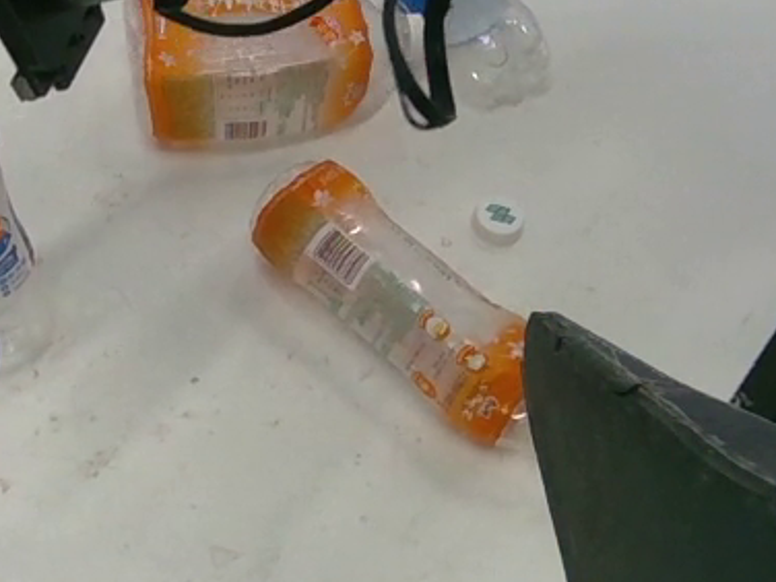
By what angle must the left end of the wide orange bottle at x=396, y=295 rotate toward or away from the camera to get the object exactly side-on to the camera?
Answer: Turn it 17 degrees toward the camera.
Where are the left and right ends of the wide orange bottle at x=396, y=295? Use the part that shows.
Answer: x=273, y=184 and x=526, y=411
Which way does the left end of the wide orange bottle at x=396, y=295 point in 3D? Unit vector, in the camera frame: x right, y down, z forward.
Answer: x=-0.71, y=-0.64, z=0.30
